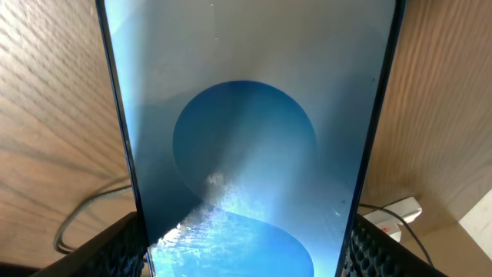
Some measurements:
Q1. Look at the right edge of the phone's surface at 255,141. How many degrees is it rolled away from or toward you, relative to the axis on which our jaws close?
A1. Away from me by 1 deg

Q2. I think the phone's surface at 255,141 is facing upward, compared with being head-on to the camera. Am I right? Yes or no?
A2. No

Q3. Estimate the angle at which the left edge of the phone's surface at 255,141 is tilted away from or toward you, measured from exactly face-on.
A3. Toward me by 2 deg

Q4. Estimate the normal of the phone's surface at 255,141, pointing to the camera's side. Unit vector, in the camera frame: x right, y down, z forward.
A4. (0.00, 0.37, -0.93)

